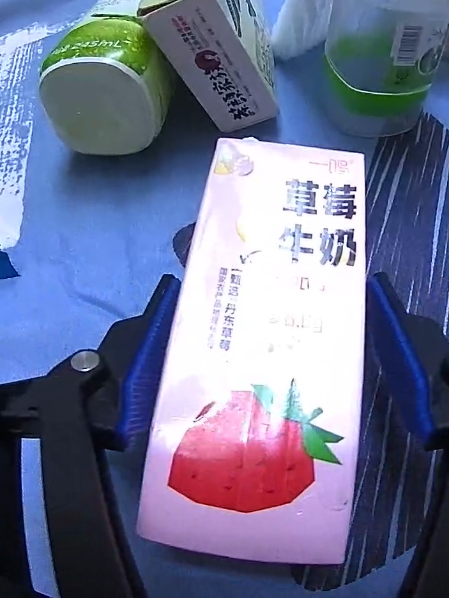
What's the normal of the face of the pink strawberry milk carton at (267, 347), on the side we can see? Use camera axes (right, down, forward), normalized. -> x=-0.10, y=-0.37, z=-0.92
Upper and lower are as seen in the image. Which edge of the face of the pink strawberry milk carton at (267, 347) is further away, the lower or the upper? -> The upper edge
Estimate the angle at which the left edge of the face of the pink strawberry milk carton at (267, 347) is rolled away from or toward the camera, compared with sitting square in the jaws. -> 1° away from the camera
